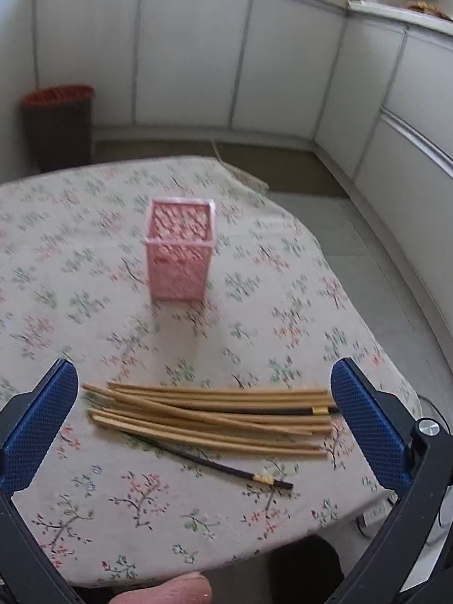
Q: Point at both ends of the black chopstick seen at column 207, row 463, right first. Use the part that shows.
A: column 293, row 486 and column 124, row 430
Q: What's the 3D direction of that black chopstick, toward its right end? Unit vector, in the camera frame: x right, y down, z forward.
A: x=0.95, y=0.30, z=-0.09
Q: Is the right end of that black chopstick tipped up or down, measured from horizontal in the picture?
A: Down.
